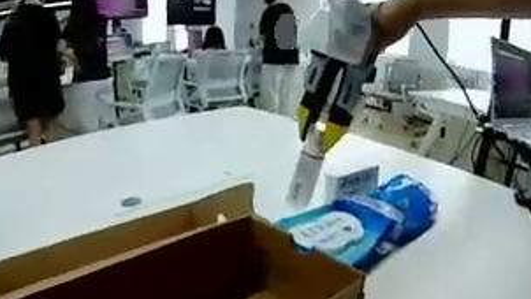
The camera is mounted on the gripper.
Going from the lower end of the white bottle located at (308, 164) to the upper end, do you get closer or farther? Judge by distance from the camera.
closer
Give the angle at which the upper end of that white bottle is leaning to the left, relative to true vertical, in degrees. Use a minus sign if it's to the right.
-11
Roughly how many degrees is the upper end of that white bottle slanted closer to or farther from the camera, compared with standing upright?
0 degrees
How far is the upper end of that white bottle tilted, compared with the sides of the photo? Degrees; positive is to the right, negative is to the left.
16
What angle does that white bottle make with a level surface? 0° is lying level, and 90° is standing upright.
79 degrees
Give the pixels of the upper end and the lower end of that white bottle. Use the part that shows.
(320, 122) and (296, 207)
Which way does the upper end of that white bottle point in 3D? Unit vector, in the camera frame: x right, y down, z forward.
[0.22, -0.92, -0.32]
